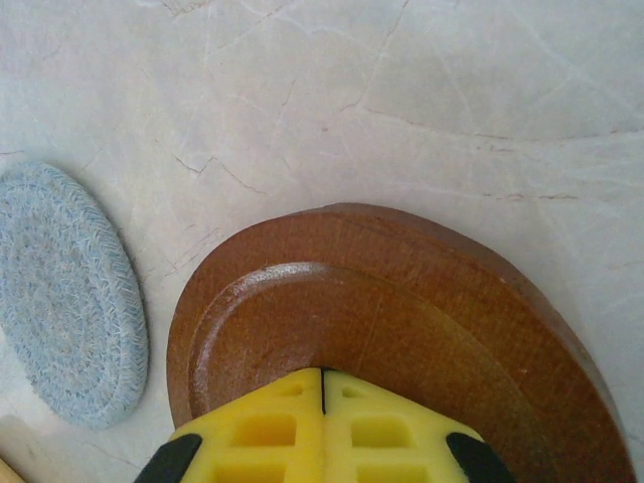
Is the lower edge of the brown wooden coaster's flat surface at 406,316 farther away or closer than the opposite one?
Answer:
farther away
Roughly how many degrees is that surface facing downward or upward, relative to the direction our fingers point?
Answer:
upward by 14°
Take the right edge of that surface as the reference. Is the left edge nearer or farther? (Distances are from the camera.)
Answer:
farther
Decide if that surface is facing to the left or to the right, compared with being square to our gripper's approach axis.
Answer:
to the left
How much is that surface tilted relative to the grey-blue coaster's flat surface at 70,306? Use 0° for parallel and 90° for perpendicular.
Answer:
2°
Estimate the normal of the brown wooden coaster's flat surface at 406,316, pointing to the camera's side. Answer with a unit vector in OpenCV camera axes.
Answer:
(-0.46, 0.19, -0.86)
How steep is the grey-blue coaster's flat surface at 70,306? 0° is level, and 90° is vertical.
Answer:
0°
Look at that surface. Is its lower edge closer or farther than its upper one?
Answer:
farther
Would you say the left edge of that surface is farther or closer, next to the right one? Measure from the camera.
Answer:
farther
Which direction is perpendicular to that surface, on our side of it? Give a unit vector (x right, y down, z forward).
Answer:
(-0.49, 0.19, -0.85)
